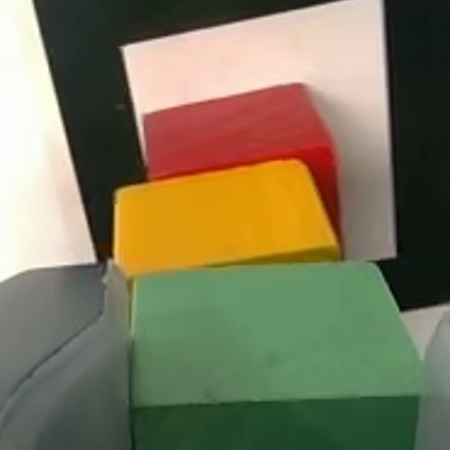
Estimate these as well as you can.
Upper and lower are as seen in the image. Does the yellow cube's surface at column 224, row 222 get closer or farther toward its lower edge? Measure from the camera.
closer

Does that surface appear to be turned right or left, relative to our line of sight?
left

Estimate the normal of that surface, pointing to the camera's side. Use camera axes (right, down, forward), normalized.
[-0.14, -0.85, -0.51]

